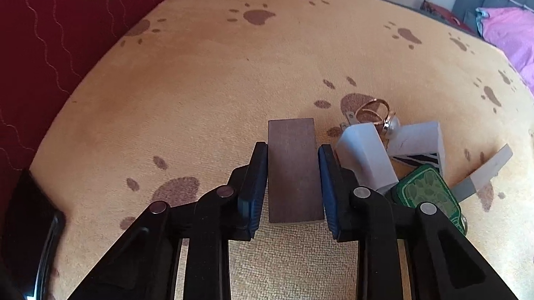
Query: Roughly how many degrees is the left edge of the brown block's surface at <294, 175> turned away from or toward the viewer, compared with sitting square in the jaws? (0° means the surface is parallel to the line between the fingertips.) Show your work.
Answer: Normal (right, down, forward): (-0.16, -0.35, -0.92)
Line between the fingertips: (1.00, 0.02, -0.09)
Result: 5 degrees away
